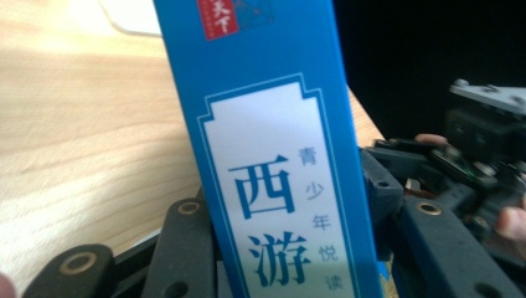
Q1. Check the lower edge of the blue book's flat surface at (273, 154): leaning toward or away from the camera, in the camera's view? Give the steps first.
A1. Normal (right, down, forward): x=-0.16, y=0.23, z=-0.96
Result: Away from the camera.

